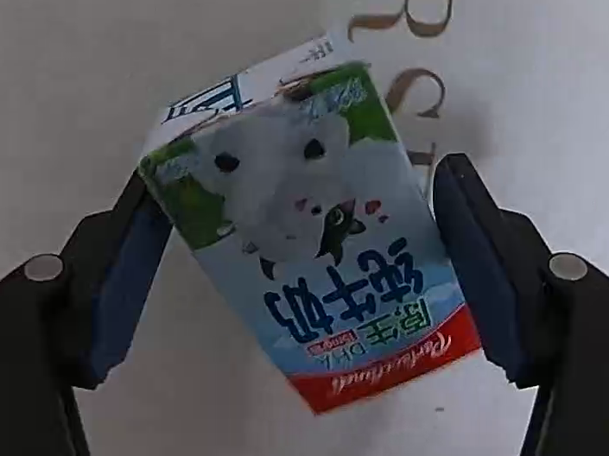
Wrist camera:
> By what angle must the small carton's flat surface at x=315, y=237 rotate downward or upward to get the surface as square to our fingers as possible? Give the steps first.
Normal (right, down, forward): [0.02, 0.44, -0.90]
Fingers: [-0.01, -0.61, 0.79]
Result: Turn it 11 deg downward.
